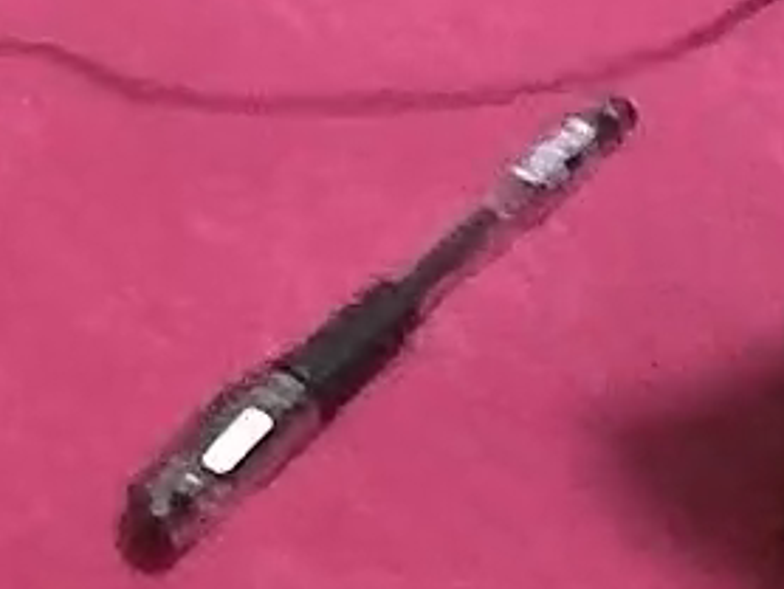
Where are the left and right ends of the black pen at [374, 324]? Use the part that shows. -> [125, 553] and [631, 104]
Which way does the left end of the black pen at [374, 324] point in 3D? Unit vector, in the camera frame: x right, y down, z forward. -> [-0.50, 0.44, -0.74]
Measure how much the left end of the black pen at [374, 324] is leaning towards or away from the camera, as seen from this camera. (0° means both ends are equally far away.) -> towards by 49°
